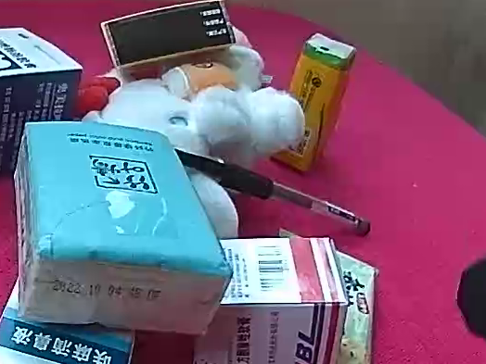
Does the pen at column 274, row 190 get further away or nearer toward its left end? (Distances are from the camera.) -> Nearer.
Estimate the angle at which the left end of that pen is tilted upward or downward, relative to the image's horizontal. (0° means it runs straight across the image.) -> Upward by 19°.
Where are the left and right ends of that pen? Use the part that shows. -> column 174, row 160 and column 371, row 226
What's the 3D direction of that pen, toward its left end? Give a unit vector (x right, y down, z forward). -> [-0.67, -0.19, -0.72]
